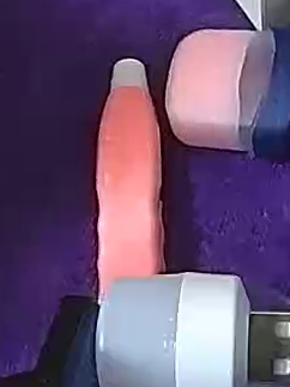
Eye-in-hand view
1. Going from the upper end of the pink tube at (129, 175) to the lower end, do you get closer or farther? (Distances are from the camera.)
Closer.
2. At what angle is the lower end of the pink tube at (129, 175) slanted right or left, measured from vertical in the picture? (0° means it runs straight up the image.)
1° left.
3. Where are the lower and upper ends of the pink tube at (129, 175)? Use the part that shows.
(128, 290) and (132, 59)
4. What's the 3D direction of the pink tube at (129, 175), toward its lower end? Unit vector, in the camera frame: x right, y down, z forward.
x=-0.01, y=0.87, z=-0.49
